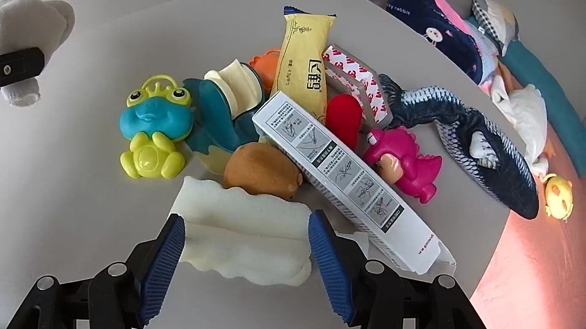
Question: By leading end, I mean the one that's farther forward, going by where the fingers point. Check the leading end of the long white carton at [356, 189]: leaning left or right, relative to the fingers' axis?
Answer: Left

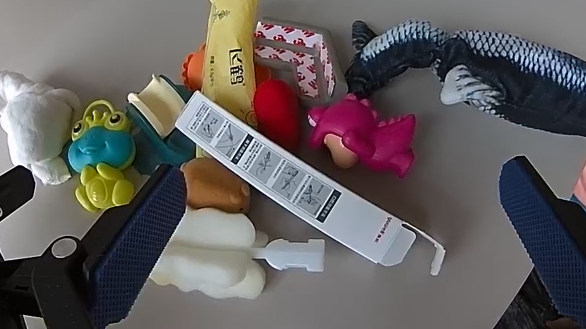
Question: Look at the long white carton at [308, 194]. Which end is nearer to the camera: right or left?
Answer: Right

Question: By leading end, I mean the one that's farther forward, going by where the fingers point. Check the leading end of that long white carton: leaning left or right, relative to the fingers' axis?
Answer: Left

